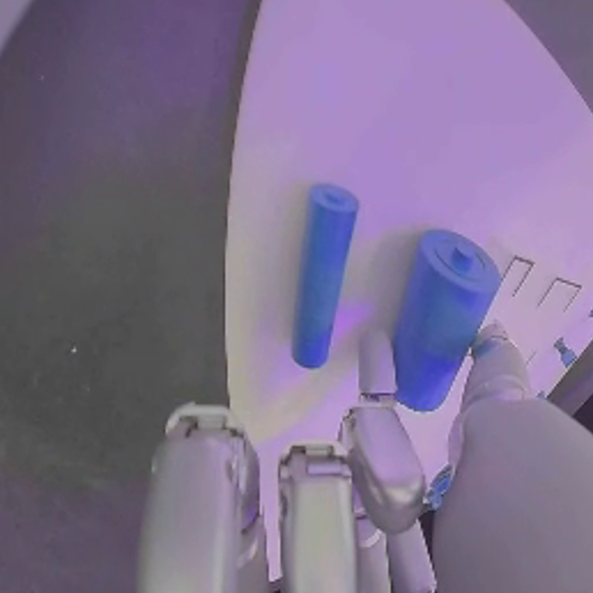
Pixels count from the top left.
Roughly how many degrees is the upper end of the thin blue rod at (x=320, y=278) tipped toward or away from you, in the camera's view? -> Toward by 35°
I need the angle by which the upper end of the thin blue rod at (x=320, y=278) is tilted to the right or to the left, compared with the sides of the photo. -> Right by 8°
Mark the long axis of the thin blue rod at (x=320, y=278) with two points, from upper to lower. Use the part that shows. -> (x=334, y=186) and (x=310, y=369)
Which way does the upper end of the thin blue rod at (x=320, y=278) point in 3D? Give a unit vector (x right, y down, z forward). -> [0.07, -0.81, -0.59]
